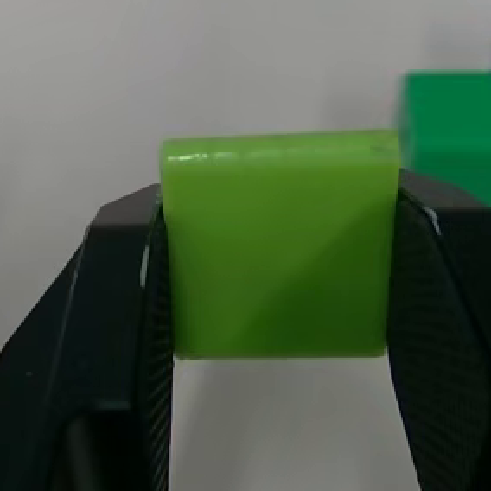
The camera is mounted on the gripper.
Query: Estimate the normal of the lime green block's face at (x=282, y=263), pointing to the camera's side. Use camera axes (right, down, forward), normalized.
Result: (0.00, 0.55, -0.83)
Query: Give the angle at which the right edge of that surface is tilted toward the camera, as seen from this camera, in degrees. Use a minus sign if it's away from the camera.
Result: -3
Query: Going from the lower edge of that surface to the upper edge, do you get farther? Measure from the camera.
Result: No
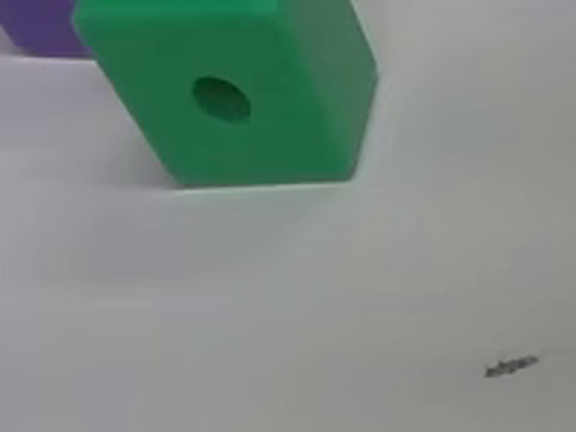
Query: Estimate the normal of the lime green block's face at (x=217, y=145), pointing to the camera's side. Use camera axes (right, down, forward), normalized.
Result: (-0.22, 0.62, -0.75)
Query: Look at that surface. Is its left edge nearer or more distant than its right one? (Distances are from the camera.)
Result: More distant
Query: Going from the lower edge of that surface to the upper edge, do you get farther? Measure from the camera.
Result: No
